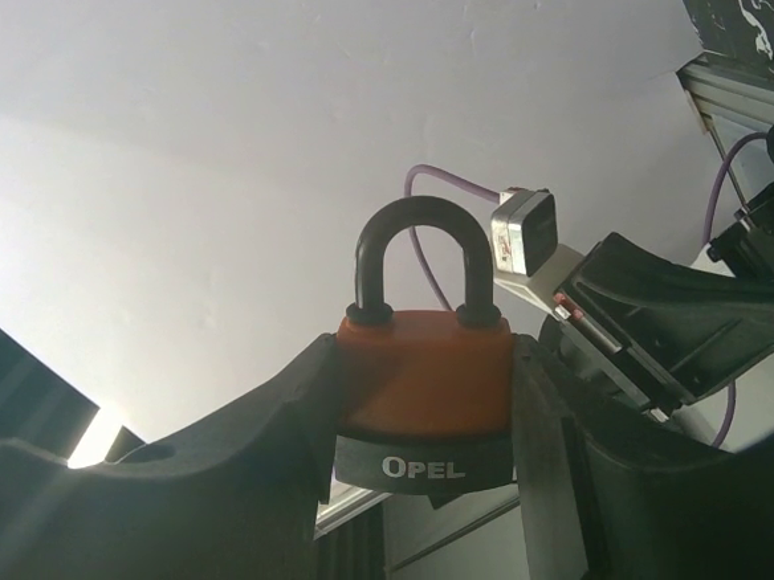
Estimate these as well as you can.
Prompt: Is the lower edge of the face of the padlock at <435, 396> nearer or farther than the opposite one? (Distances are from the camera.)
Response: farther

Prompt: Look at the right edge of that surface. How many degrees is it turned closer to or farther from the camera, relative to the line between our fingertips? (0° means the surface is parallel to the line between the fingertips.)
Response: closer by 2°

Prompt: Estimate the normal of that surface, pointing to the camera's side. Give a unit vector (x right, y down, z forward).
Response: x=-0.11, y=0.07, z=-0.99

